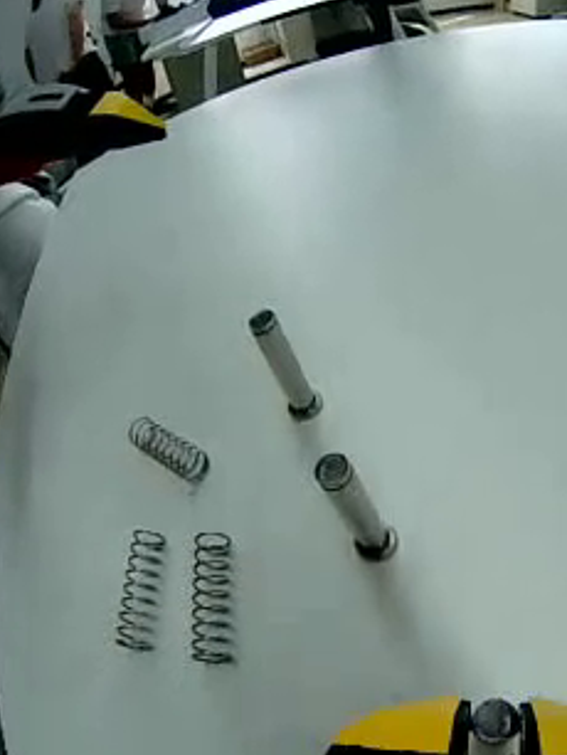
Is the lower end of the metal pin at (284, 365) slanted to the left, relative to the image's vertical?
no
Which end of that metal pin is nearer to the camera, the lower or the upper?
upper
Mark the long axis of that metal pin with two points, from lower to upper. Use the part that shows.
(312, 416) and (257, 313)
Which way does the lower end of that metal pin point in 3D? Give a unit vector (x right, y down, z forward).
[0.35, 0.62, 0.70]
